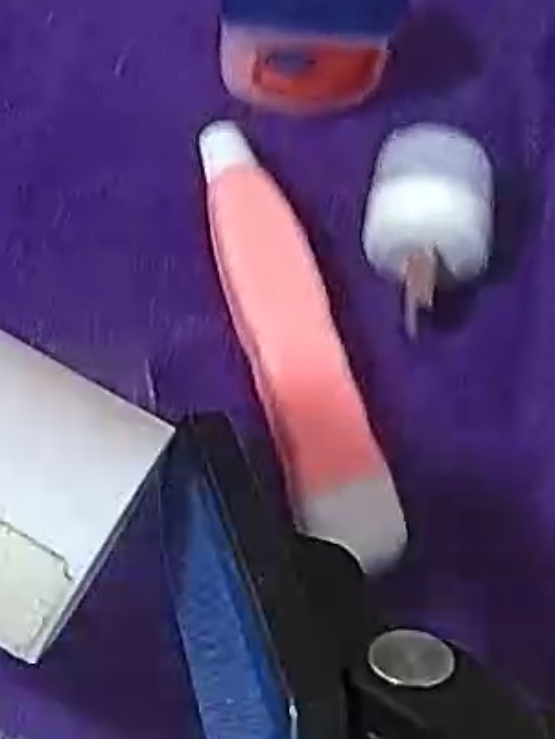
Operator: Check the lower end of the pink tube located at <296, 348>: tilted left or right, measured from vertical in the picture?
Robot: right
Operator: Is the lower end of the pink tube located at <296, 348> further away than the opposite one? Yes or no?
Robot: no
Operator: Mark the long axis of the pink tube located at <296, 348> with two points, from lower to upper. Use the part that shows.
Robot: <368, 574> and <215, 123>
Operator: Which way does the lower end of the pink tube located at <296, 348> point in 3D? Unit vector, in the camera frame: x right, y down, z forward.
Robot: x=0.29, y=0.87, z=-0.40
